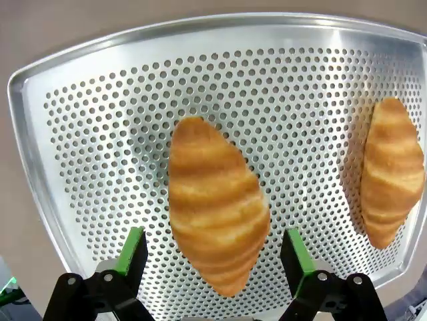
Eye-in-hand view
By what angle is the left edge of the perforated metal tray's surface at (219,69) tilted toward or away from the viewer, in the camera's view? 7 degrees toward
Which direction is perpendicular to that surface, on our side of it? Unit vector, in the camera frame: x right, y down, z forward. [0.09, 0.28, -0.96]
